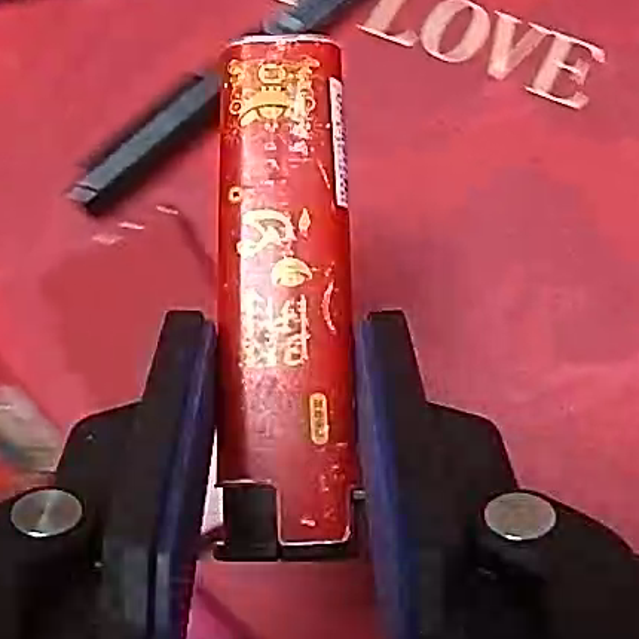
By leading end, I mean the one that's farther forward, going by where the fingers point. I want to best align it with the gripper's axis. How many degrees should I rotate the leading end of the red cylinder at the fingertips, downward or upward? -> Turn it downward by 39 deg.
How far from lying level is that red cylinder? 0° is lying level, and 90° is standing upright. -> 3 deg.
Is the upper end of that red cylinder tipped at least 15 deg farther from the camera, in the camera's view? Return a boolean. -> True
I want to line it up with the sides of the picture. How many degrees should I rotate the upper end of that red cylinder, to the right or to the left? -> Turn it to the right by 1 deg.
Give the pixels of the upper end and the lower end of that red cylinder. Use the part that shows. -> (278, 35) and (289, 559)
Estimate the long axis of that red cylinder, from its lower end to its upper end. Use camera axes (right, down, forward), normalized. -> x=-0.04, y=-0.92, z=0.39
